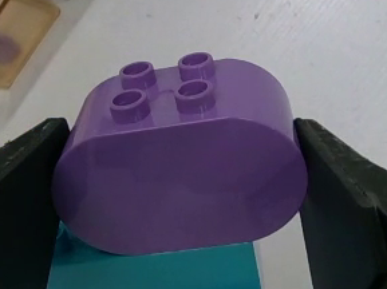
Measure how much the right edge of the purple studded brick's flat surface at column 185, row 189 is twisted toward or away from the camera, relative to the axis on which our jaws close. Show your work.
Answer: Normal (right, down, forward): x=-0.04, y=0.53, z=-0.84
Line between the fingertips: x=1.00, y=-0.01, z=-0.02
Result: Toward by 2 deg
